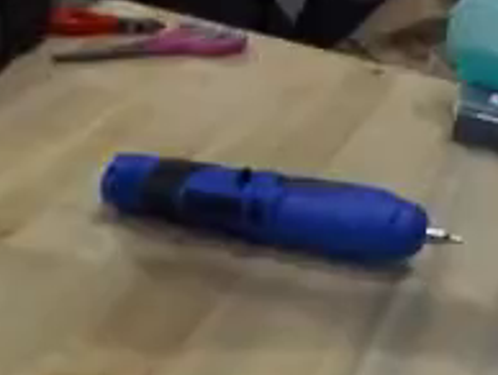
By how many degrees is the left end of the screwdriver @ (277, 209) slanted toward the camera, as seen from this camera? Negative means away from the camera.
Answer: -5
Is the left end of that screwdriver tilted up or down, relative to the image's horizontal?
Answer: up
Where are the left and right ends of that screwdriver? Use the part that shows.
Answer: (102, 177) and (460, 242)
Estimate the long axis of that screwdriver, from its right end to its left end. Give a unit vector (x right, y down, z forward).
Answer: [-0.98, -0.18, 0.12]
